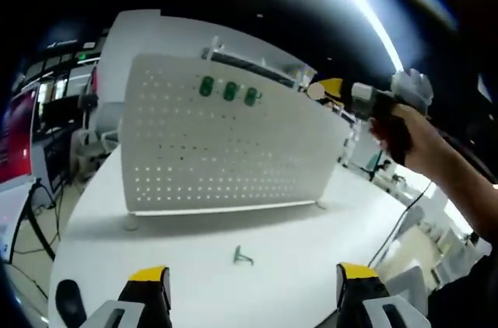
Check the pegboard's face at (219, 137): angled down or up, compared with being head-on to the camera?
Down.
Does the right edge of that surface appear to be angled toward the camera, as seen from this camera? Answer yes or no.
No.
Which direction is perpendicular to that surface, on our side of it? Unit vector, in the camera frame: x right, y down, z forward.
[0.44, 0.39, -0.81]
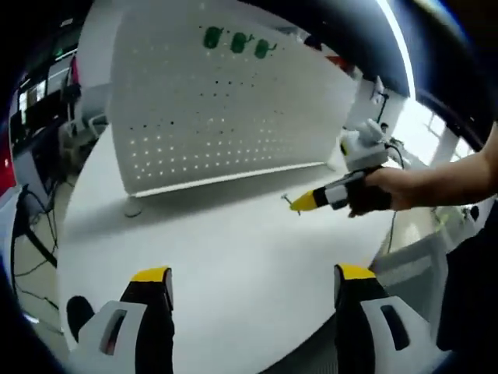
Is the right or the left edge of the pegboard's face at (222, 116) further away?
Right.
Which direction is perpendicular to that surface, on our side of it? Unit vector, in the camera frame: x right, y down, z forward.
[0.50, 0.60, -0.62]
